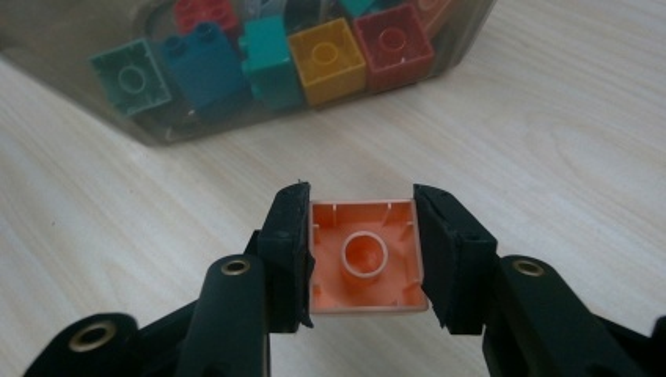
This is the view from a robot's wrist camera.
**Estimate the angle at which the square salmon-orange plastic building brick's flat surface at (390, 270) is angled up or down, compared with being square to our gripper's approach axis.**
41° up

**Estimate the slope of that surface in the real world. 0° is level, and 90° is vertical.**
7°

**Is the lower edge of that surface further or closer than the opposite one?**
closer

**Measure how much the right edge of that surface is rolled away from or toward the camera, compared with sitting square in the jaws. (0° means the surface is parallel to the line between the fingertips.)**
2° away

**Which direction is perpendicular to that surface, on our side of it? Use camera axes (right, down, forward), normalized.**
[0.05, -0.39, -0.92]

